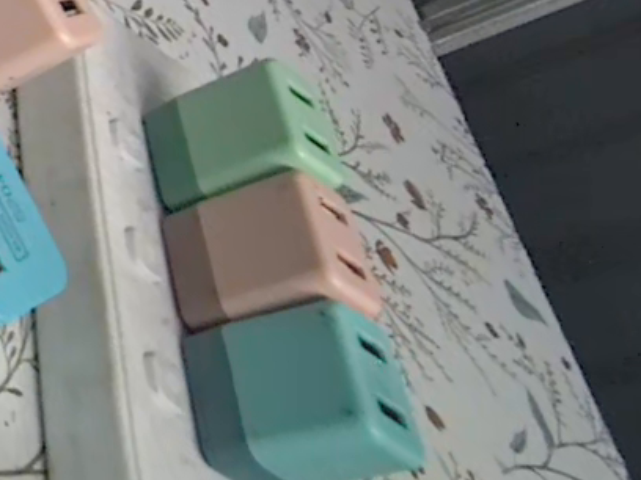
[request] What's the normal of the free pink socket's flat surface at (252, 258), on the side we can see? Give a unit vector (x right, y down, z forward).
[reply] [-0.50, -0.39, -0.77]
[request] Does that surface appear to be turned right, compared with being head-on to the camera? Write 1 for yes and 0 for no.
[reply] 0
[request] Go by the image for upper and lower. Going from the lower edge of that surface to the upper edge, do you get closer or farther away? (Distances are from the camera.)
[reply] farther away
